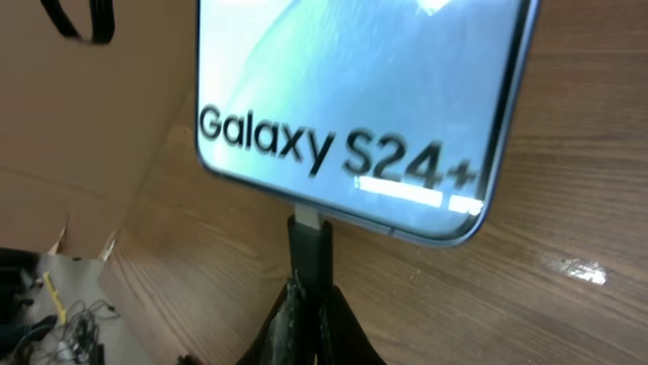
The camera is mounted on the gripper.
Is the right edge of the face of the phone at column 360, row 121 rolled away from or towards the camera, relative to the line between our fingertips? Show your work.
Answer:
Normal (right, down, forward): (-0.40, 0.12, -0.91)
Line between the fingertips: (1.00, 0.01, 0.00)
Result: Towards
